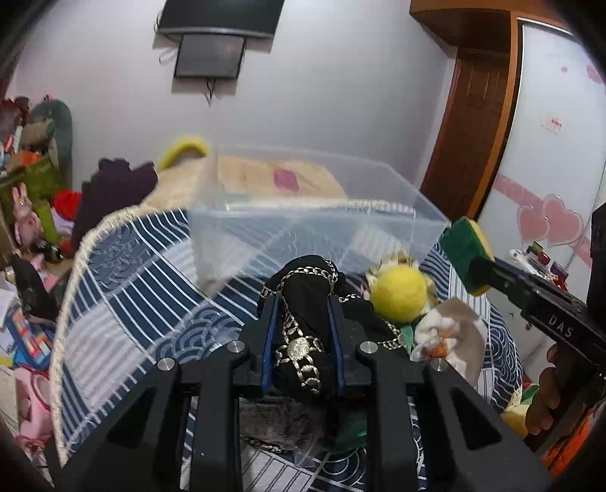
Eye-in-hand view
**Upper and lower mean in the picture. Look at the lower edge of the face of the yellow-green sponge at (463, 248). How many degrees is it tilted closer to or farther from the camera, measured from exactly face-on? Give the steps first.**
Normal (right, down, forward): [-0.87, -0.12, -0.47]
Result: 7 deg closer to the camera.

